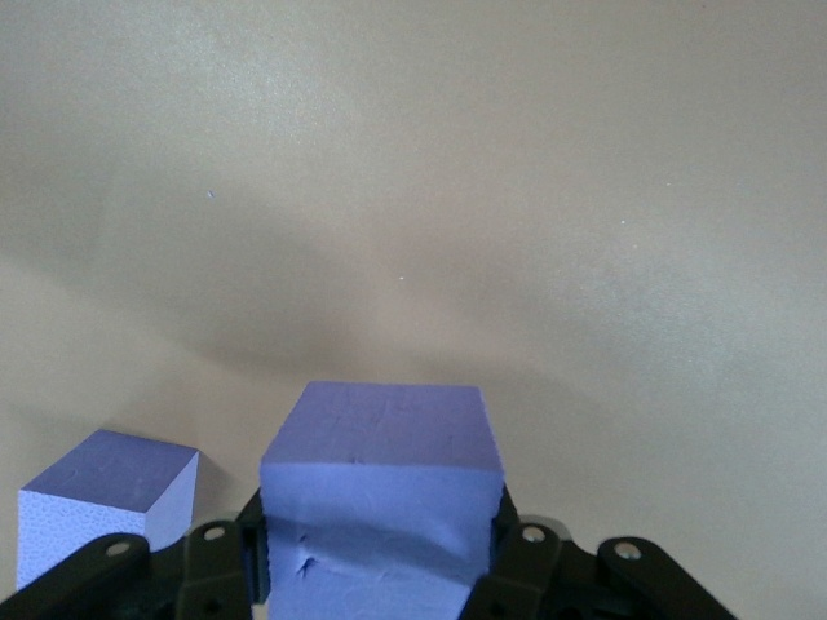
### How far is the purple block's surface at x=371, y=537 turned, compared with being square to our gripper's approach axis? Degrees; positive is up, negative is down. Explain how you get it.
Normal (right, down, forward): [0.00, 0.18, -0.98]
Fingers: [0.01, -0.08, 1.00]
Result: -6

